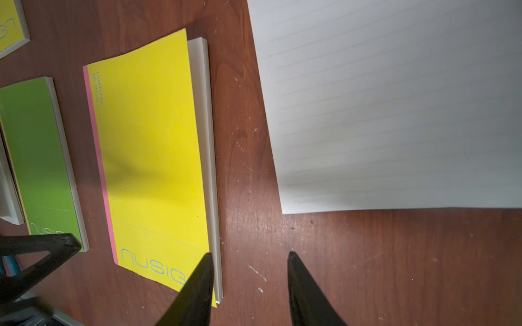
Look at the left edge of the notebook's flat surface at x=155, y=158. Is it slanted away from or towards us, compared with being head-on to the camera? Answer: Away.
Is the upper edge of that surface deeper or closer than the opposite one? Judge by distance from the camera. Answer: Closer.
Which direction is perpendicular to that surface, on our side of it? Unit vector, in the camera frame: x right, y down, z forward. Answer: x=-0.34, y=0.19, z=-0.92
